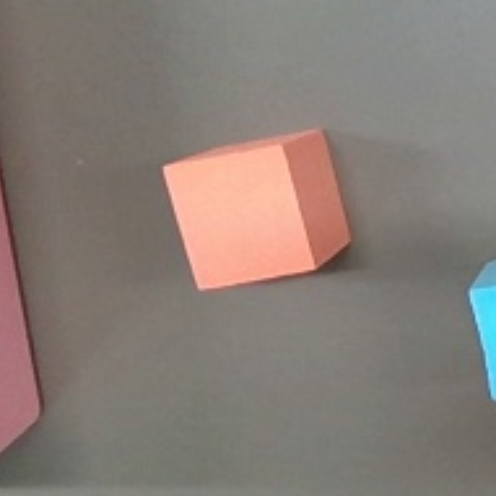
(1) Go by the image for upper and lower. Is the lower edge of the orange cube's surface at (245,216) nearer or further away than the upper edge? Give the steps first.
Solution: Normal (right, down, forward): x=-0.31, y=0.20, z=-0.93
Result: Further away
